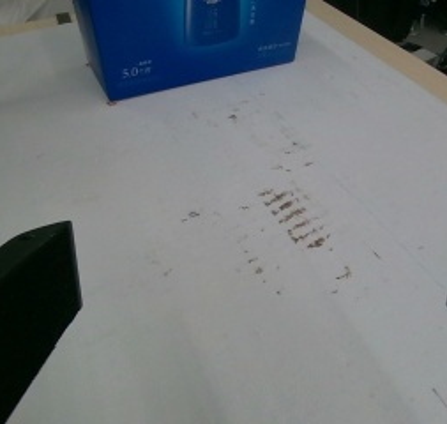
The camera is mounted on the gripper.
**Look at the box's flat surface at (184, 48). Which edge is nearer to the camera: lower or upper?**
The upper edge.

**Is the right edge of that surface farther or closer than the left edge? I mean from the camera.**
Farther.

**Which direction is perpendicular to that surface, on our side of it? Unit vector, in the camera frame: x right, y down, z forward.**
x=0.42, y=0.68, z=-0.60

